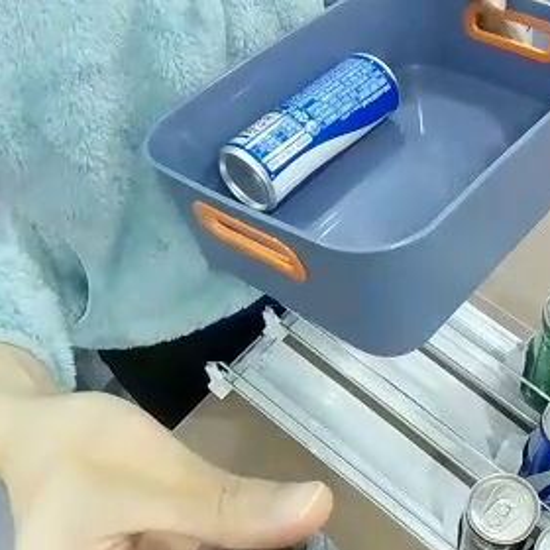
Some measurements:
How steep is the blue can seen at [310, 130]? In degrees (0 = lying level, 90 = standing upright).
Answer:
1°
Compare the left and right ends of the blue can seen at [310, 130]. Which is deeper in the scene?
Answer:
the right end
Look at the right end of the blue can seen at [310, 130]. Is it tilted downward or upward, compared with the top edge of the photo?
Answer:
upward
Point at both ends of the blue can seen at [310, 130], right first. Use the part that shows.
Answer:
[390, 71] and [231, 192]
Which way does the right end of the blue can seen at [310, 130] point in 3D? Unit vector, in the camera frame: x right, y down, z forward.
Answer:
x=0.69, y=-0.63, z=0.35
